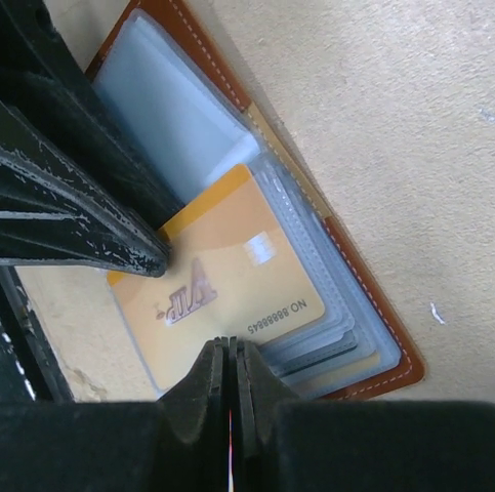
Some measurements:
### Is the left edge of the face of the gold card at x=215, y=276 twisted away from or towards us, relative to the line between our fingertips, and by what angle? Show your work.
Normal (right, down, forward): x=-0.46, y=0.17, z=-0.87
Line between the fingertips: x=1.00, y=0.00, z=0.04
Result: Away from us by 30 deg

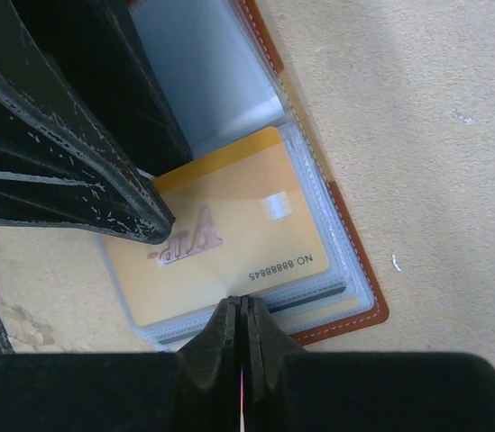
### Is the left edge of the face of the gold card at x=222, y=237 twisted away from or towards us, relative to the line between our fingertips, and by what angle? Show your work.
Normal (right, down, forward): x=-0.22, y=0.17, z=-0.96
Line between the fingertips: x=1.00, y=0.00, z=0.01
Result: Away from us by 13 deg

